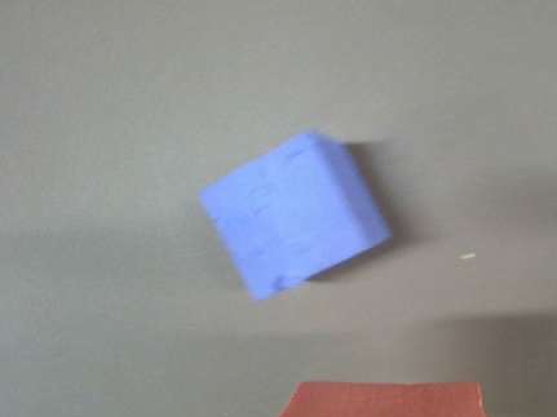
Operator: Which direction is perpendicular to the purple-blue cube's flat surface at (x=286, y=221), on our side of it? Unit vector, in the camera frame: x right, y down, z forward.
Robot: [-0.33, 0.09, -0.94]
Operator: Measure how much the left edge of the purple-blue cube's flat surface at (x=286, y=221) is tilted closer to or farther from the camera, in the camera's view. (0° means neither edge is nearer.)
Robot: 19 degrees farther from the camera
